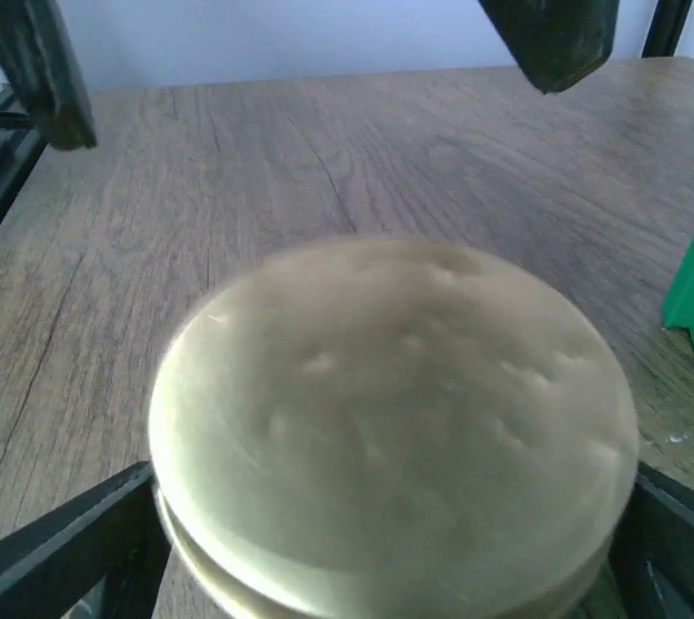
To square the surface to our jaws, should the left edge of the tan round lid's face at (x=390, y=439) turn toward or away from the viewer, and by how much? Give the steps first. Normal (right, down, forward): (-0.03, -0.74, -0.67)
Line between the fingertips: (1.00, 0.00, -0.08)
Result: turn it 1° away from the viewer
